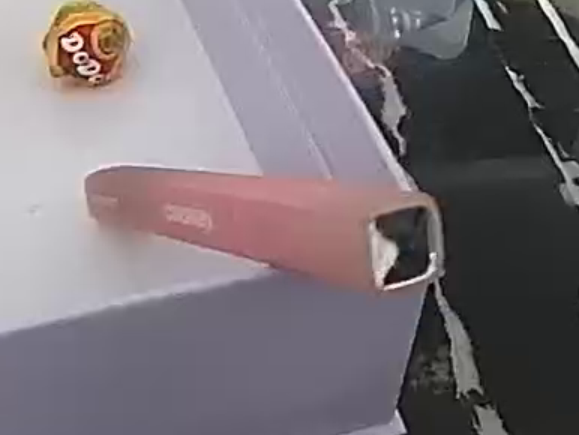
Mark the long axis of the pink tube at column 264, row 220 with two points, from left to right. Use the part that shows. column 84, row 189 and column 443, row 256
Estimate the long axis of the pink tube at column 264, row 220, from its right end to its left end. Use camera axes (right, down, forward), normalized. x=-0.50, y=-0.09, z=0.86
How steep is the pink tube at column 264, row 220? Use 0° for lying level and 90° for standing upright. 33°
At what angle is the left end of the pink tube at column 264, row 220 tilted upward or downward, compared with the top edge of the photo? 11° upward
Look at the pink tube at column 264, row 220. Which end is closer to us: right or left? the right end
